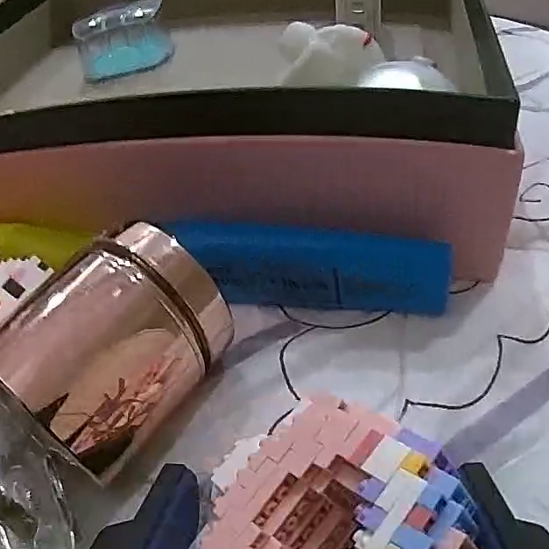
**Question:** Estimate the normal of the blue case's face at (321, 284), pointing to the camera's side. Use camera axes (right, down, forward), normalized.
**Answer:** [-0.22, 0.63, -0.74]

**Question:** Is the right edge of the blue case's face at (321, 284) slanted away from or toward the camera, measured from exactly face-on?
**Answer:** toward

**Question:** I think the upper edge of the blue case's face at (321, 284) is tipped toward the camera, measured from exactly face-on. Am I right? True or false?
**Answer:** true

